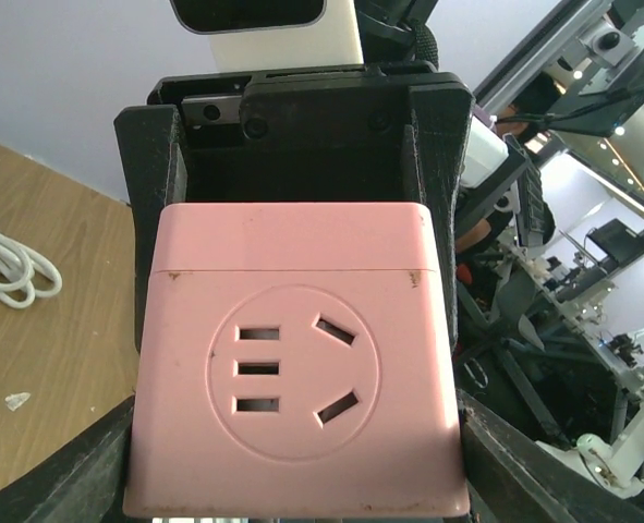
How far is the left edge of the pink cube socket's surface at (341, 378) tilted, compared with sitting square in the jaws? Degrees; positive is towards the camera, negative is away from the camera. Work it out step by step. Normal (right, down, forward): (0.06, -0.36, -0.93)
Line between the fingertips: (1.00, -0.01, 0.06)
Result: 1
